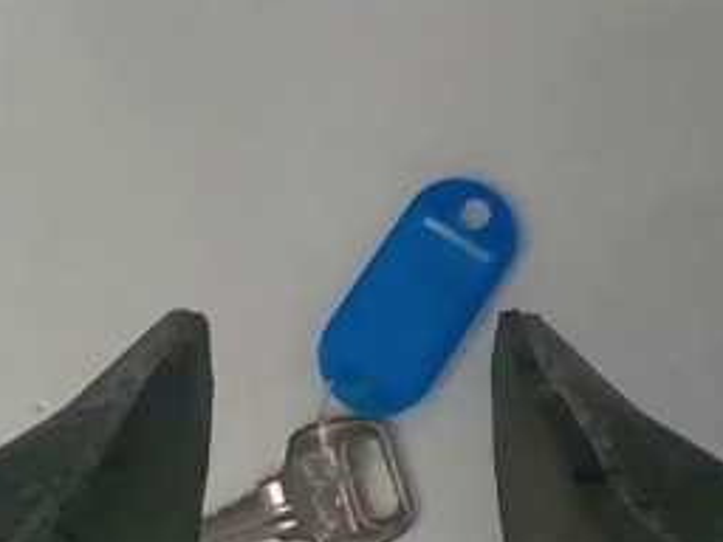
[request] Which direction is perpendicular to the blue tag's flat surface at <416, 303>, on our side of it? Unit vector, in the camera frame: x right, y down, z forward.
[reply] (-0.02, -0.21, -0.98)
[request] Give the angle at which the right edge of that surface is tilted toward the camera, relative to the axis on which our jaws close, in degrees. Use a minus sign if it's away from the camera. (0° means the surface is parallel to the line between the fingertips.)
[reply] 1
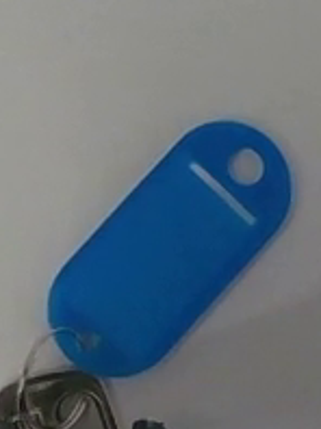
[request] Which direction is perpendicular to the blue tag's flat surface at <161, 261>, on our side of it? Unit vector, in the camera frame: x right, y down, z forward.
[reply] (0.14, -0.09, -0.99)
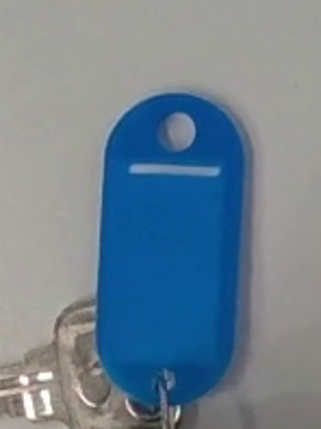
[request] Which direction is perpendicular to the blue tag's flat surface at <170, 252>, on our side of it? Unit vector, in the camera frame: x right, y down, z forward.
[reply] (-0.16, -0.09, -0.98)
